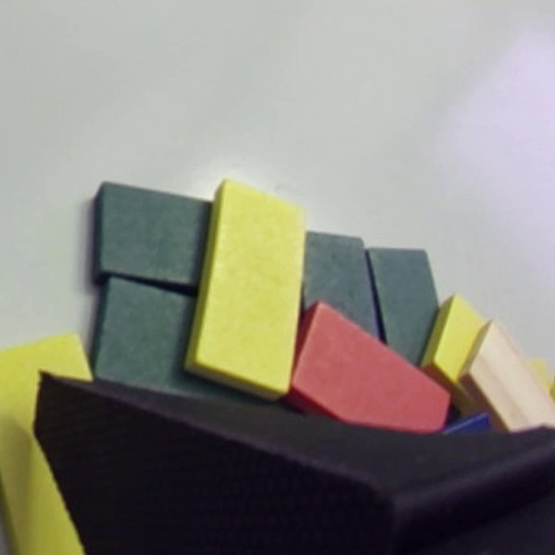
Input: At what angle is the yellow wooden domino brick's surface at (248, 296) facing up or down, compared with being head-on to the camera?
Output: up by 25 degrees
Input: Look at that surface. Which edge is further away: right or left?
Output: right
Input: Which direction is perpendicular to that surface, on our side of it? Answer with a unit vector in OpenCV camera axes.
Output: (0.48, -0.41, -0.78)
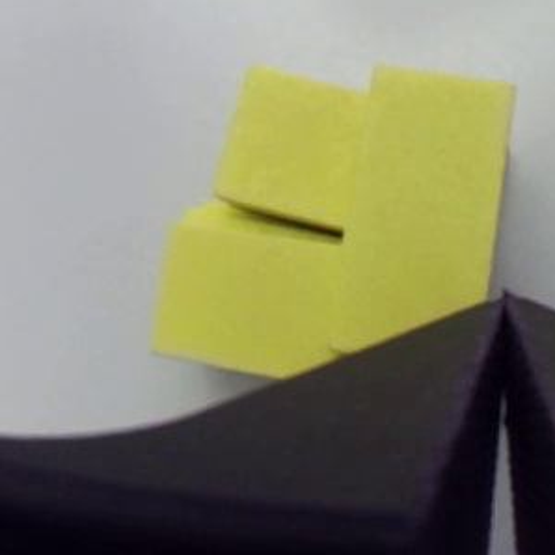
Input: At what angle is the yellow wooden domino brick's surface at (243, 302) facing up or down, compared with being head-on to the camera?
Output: up by 6 degrees
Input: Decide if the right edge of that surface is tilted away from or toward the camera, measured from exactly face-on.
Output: toward
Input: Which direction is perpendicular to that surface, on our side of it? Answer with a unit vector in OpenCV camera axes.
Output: (-0.27, -0.13, -0.95)
